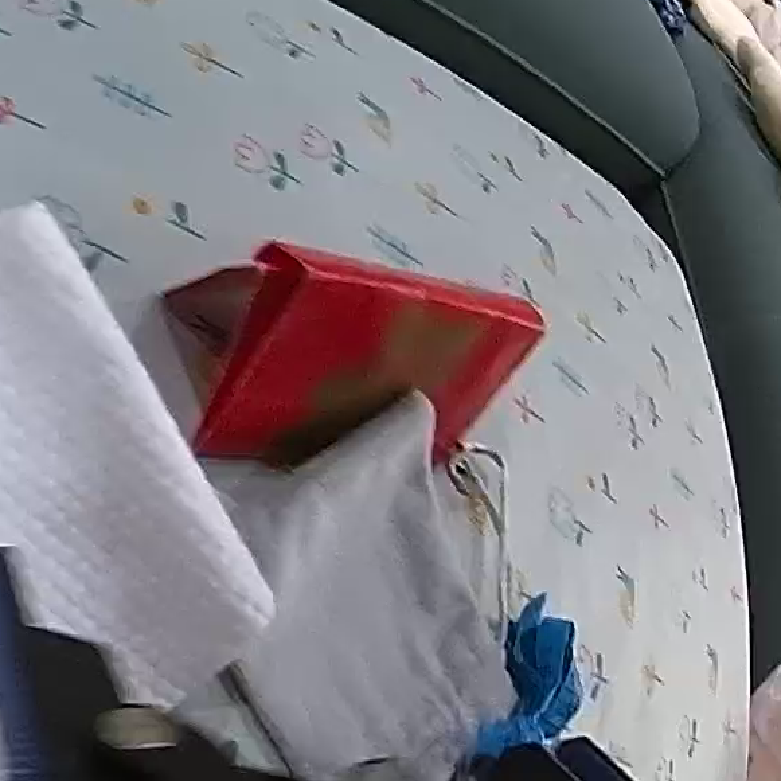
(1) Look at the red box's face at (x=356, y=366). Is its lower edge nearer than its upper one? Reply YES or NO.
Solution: NO
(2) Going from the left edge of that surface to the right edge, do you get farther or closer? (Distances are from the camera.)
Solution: farther
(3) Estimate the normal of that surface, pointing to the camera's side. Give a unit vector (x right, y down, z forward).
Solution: [0.50, 0.64, -0.58]
